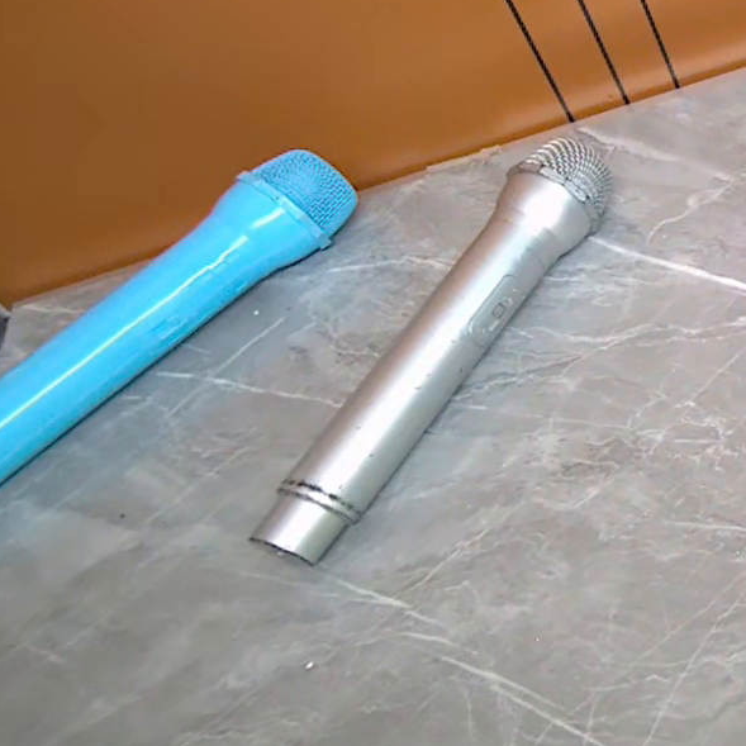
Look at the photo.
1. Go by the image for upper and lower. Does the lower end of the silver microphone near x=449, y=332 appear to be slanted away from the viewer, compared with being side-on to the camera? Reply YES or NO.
NO
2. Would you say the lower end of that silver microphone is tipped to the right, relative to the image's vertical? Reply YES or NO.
NO
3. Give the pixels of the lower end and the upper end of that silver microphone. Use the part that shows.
x=283, y=552 and x=590, y=146
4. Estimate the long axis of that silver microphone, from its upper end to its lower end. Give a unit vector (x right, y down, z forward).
x=-0.53, y=0.81, z=-0.25
